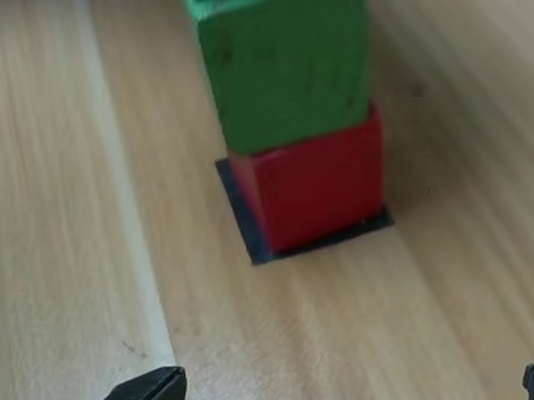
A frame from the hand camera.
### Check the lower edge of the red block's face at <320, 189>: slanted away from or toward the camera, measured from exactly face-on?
away

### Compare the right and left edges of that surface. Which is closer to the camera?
left

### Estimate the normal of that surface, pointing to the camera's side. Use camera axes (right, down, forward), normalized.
(0.32, 0.61, -0.73)

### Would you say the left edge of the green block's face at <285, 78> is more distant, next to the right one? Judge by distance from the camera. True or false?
false

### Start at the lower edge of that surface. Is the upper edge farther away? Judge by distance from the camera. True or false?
false

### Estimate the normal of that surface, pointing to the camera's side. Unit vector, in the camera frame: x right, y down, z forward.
(0.27, 0.64, -0.72)

